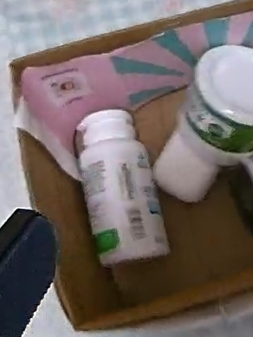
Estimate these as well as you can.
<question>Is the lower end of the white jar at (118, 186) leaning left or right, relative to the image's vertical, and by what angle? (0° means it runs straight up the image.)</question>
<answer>13 deg right</answer>
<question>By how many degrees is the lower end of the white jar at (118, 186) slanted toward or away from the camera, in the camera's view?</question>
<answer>16 deg toward</answer>
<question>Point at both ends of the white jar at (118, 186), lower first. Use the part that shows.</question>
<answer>(137, 261) and (102, 110)</answer>
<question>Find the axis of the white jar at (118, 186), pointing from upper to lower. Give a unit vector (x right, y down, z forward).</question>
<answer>(0.20, 0.93, -0.30)</answer>
